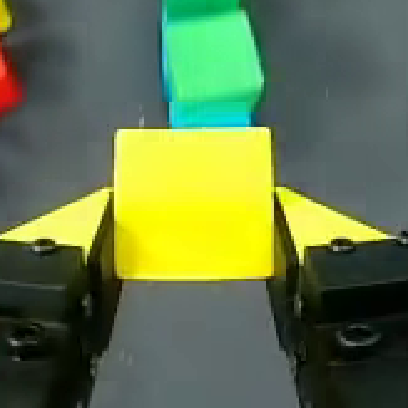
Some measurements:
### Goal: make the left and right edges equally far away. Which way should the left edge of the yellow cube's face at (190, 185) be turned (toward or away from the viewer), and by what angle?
Turn it toward the viewer by 3°.

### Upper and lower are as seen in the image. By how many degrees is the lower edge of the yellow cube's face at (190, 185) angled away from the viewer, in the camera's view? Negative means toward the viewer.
-25

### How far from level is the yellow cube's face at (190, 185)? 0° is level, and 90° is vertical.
16°.

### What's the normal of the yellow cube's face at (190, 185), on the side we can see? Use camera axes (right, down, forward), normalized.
x=-0.03, y=-0.39, z=-0.92

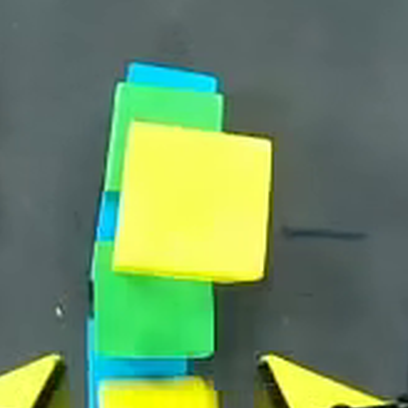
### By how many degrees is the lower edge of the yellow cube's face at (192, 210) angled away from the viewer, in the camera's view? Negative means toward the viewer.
-10

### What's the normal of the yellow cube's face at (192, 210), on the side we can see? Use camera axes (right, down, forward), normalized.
x=0.16, y=-0.18, z=-0.97

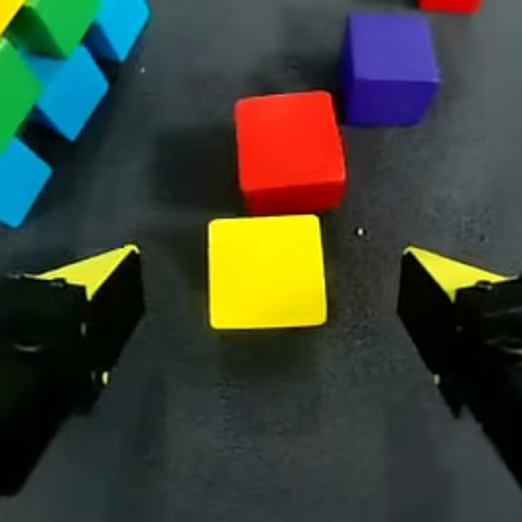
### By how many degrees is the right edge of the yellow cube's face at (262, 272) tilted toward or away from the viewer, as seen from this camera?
Toward by 2°.

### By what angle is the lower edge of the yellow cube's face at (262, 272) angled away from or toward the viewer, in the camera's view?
Toward by 6°.

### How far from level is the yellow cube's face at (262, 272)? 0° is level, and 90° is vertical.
1°.

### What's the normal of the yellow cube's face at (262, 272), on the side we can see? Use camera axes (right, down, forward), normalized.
x=-0.05, y=-0.14, z=-0.99

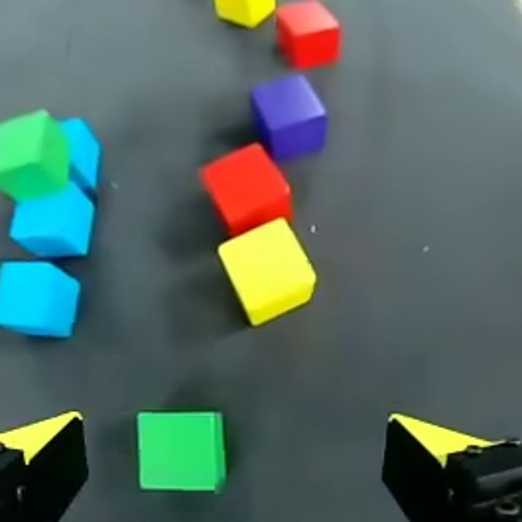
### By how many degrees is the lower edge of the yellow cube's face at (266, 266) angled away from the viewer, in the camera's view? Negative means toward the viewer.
-19

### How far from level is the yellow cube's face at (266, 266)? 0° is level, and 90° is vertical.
0°.

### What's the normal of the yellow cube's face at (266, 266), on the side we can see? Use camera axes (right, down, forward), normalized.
x=-0.05, y=-0.34, z=-0.94

